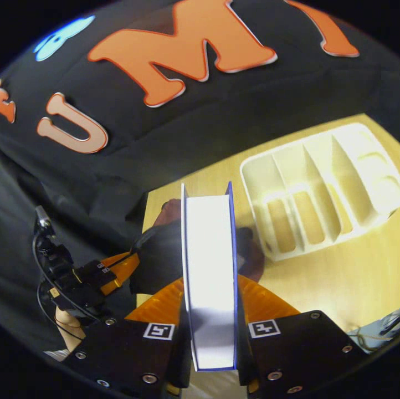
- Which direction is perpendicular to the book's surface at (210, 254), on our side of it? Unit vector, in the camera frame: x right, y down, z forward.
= [-0.02, -0.23, -0.97]
